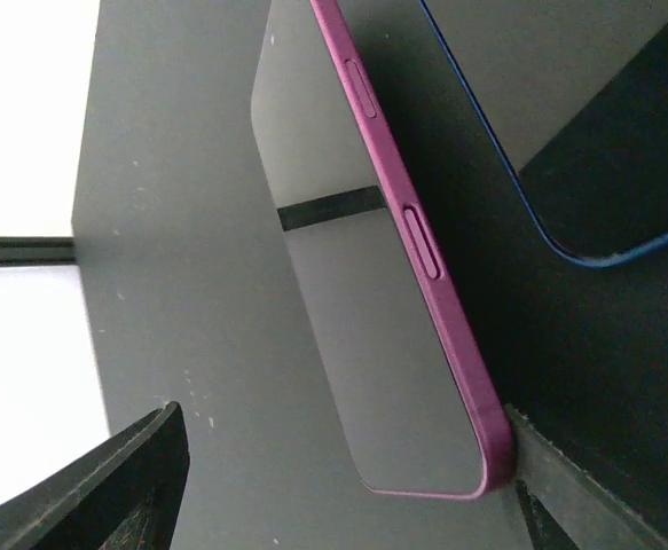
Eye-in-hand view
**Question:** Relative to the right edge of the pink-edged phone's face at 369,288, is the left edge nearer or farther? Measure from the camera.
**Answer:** Farther

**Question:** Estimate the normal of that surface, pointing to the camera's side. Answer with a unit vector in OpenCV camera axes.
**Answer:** [-0.90, 0.17, -0.39]

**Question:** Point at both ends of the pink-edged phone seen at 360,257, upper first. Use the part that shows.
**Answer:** 274,0 and 442,508

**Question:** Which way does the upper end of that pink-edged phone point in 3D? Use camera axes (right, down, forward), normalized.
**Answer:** [-0.29, -0.92, 0.26]

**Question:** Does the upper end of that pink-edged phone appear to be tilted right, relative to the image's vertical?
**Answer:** No

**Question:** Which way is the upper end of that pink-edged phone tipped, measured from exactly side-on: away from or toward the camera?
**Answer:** Away

